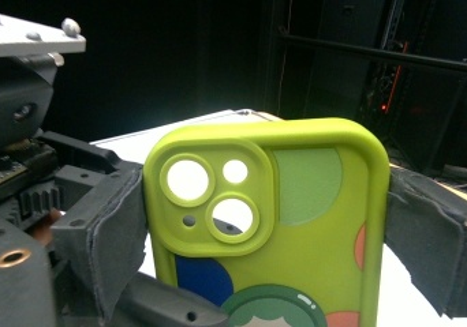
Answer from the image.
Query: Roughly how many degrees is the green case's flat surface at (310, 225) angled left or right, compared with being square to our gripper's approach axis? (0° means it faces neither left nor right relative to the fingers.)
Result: left by 2°
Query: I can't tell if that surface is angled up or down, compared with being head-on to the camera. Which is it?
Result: down
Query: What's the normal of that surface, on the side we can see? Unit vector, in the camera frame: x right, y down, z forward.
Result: x=-0.03, y=0.24, z=-0.97
